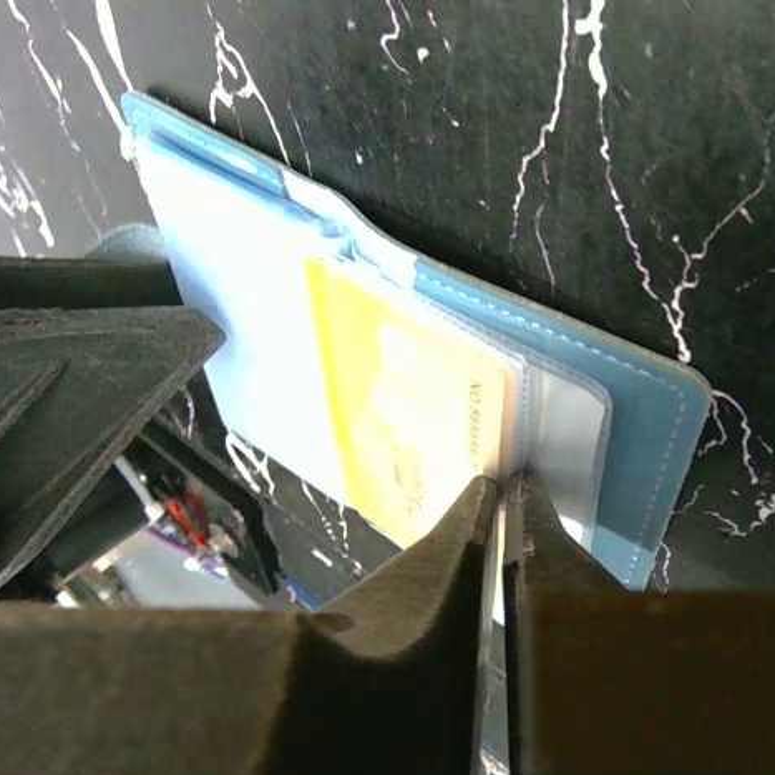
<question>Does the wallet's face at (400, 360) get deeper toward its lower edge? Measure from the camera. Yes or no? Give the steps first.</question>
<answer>Normal (right, down, forward): (-0.69, 0.49, -0.54)
Result: yes</answer>
